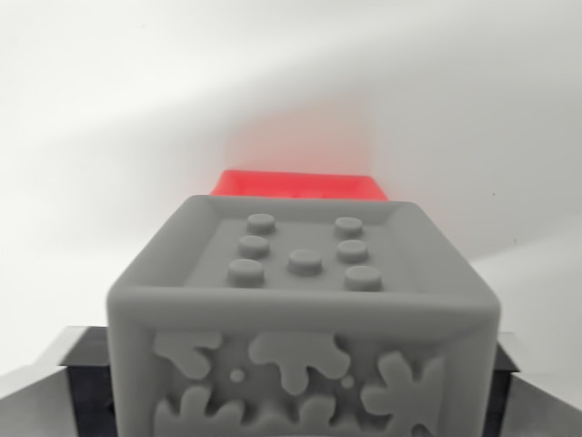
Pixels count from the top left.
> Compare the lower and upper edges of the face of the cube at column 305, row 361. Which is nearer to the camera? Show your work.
Normal (right, down, forward): (-0.01, 0.27, -0.96)
Result: upper
